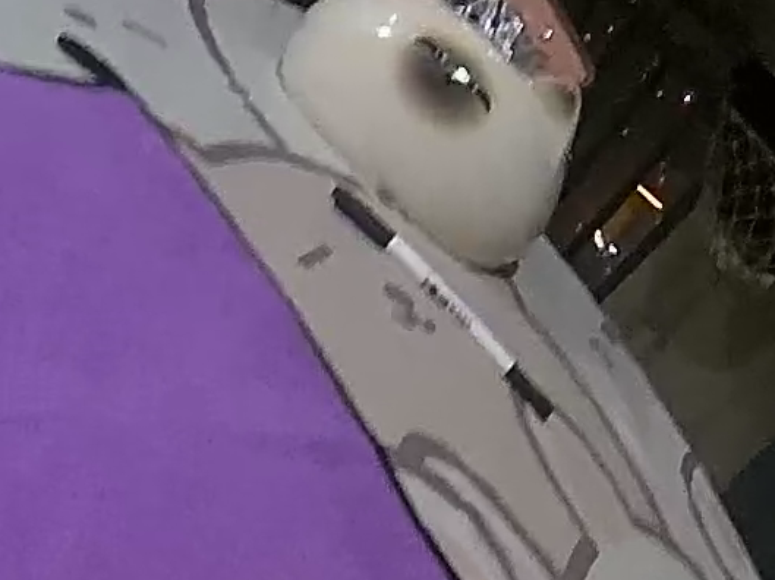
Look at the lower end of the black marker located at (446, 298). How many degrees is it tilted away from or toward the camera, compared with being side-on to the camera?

5° away

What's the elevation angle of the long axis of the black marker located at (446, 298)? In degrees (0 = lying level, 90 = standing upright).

0°

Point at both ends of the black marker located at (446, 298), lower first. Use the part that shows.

(551, 415) and (335, 188)

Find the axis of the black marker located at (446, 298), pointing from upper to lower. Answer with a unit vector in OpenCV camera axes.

[0.72, 0.69, 0.04]

